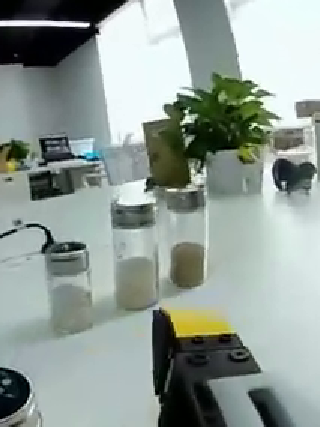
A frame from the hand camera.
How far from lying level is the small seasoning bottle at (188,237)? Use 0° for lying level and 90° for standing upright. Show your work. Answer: Ends: upper (185,186); lower (188,287)
Axis, lower to upper (right, down, forward): (-0.09, -0.96, -0.25)
Up: (-0.05, -0.97, -0.23)
Result: 87 degrees.
